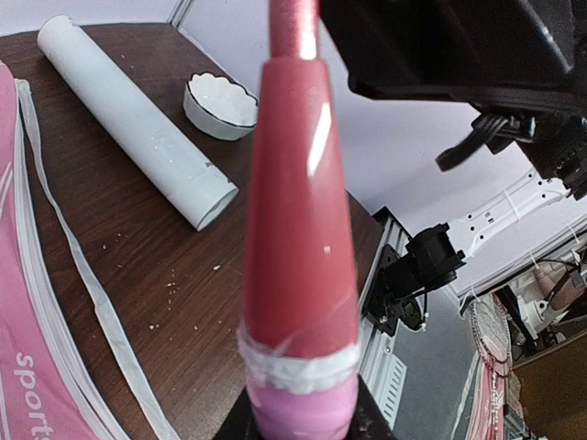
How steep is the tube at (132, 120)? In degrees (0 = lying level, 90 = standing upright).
1 degree
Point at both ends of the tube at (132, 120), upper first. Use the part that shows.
(49, 20) and (218, 215)
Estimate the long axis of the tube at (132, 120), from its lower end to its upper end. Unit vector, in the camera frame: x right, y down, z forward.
(-0.70, -0.71, -0.03)
